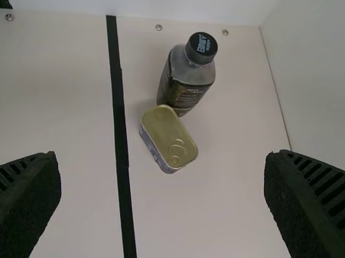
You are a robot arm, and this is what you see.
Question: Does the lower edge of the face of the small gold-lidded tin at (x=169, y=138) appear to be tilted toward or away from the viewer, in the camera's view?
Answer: toward

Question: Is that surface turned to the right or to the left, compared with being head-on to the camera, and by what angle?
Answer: right by 11°

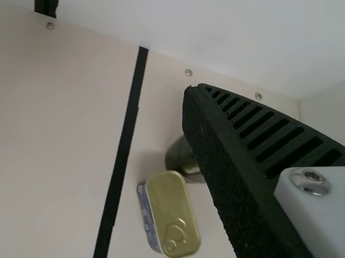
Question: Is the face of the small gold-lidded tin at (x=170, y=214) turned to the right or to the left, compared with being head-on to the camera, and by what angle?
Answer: right by 22°

